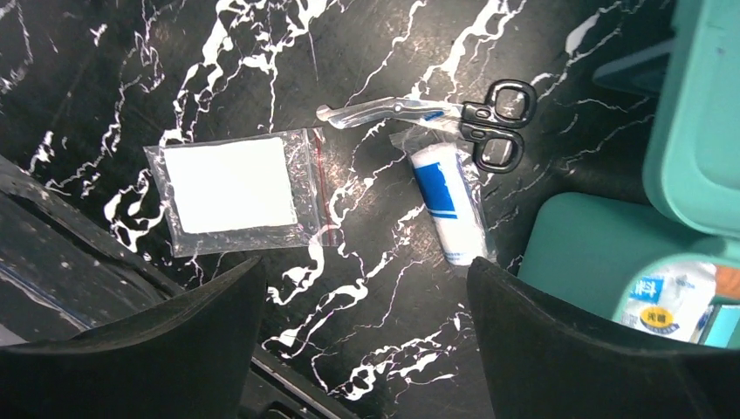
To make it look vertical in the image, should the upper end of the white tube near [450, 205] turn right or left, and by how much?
Turn it right by 18°.
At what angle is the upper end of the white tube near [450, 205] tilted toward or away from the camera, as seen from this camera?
Toward the camera by 18°.
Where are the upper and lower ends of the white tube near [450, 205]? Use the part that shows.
[430, 145] and [469, 265]
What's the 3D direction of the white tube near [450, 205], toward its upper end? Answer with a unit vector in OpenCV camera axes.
[-0.35, -0.90, -0.25]
